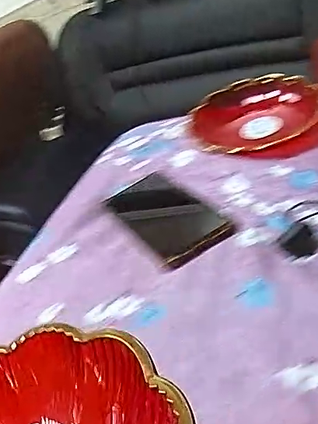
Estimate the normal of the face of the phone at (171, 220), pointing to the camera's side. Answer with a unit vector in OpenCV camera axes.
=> (-0.35, -0.78, -0.52)
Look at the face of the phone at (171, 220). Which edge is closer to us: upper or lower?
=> Lower
